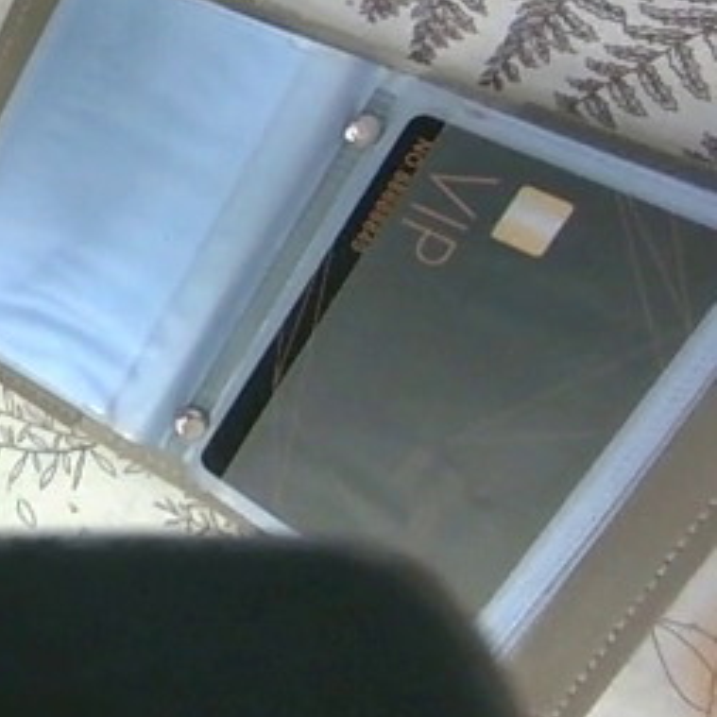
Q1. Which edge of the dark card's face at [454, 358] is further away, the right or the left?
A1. Left

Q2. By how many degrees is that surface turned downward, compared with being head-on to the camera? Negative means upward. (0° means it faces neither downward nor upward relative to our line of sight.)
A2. 1

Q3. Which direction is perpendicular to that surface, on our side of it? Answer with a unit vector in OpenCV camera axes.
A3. [-0.30, 0.03, -0.95]

